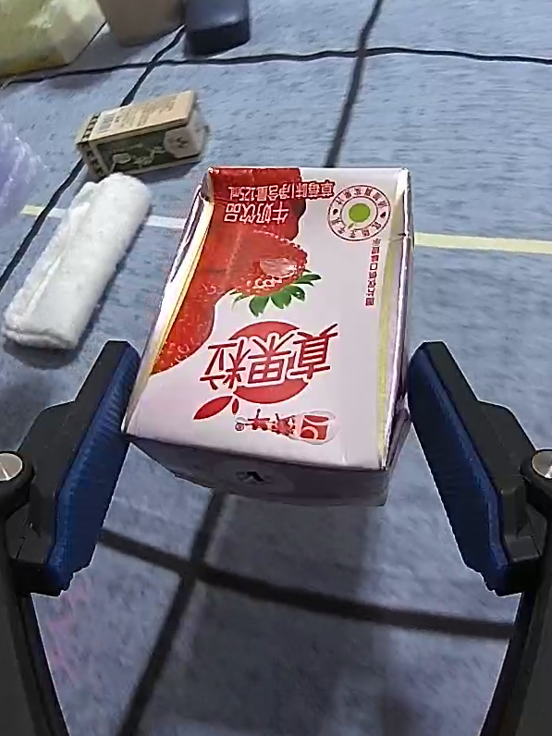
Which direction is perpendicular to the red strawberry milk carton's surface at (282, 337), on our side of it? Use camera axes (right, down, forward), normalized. [-0.19, -0.42, -0.89]
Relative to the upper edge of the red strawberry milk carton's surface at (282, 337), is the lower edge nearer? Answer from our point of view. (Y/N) Y
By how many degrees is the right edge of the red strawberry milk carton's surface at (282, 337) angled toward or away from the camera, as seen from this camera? 12° toward.
